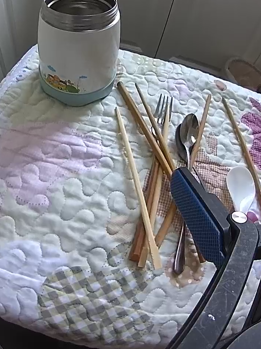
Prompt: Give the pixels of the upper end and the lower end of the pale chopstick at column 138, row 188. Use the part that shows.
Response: column 116, row 107 and column 157, row 269

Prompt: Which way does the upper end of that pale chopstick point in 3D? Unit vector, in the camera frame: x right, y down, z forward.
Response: x=-0.24, y=-0.91, z=0.34

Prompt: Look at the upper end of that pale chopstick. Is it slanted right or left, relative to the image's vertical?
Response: left

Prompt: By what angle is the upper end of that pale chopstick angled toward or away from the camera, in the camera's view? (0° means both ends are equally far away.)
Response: away from the camera by 19°

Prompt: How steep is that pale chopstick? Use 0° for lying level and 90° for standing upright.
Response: 4°

